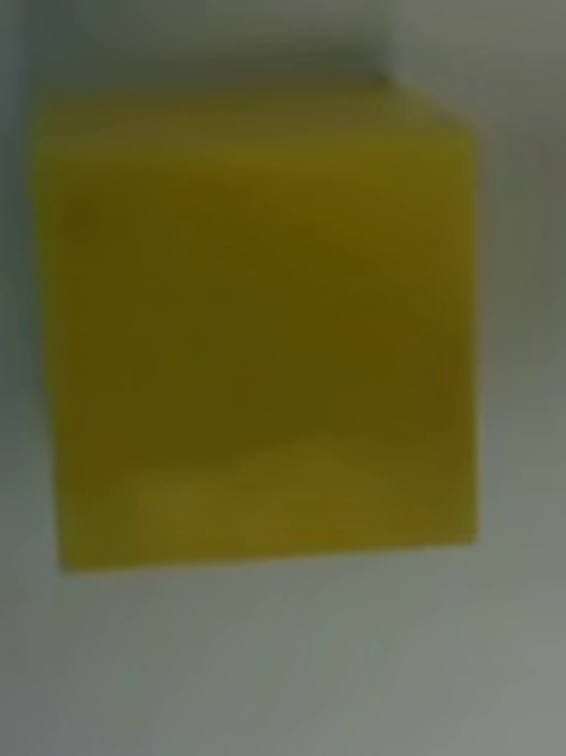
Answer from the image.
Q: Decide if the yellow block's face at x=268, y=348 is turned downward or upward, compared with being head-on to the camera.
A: downward
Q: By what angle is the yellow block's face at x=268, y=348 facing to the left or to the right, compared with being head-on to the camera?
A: 9° to the right
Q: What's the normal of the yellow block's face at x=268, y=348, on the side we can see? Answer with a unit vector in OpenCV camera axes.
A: (0.15, 0.28, -0.95)
